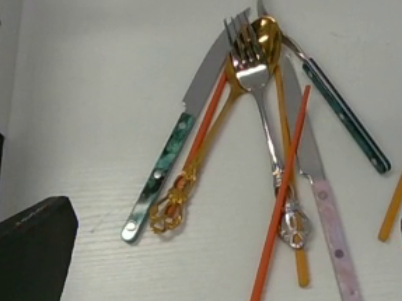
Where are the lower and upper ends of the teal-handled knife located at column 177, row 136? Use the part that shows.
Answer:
column 127, row 241 and column 227, row 33
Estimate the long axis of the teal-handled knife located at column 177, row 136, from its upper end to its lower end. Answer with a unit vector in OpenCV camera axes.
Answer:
(-0.39, 0.86, -0.34)
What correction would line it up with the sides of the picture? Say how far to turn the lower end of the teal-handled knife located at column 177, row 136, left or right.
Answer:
Turn it 26° right
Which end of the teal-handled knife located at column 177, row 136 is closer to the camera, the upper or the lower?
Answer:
Lower
